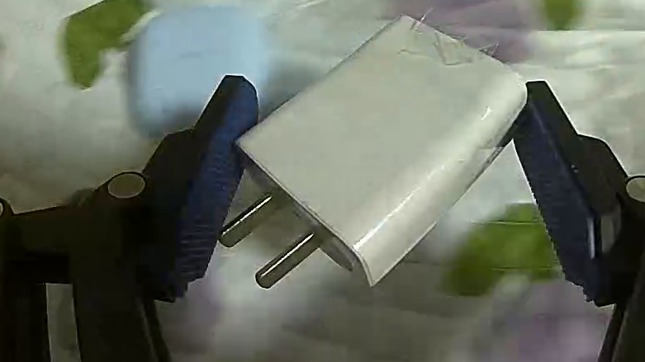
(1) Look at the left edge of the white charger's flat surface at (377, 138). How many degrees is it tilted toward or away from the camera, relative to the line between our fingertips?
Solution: 1 deg away from the camera
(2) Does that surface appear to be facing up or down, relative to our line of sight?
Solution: up
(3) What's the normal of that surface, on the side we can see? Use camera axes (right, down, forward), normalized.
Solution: (-0.12, -0.38, -0.92)
